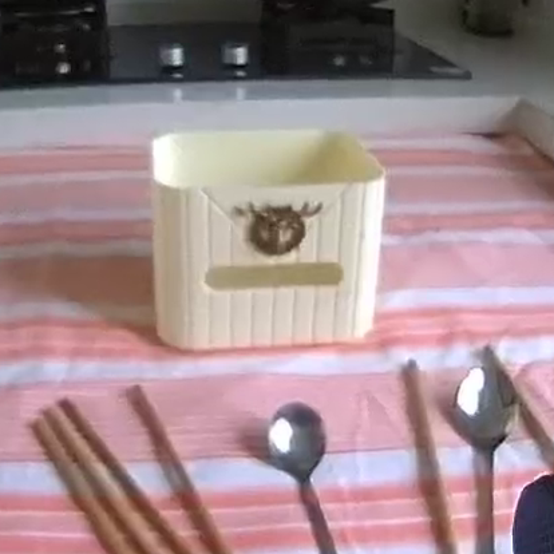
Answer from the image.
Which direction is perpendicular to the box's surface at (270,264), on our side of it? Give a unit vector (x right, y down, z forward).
[0.16, 0.45, -0.88]
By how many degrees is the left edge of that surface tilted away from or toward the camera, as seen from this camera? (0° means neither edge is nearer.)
10° toward the camera
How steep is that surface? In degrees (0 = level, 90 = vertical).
90°
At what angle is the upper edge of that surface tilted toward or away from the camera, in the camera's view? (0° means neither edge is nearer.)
26° toward the camera
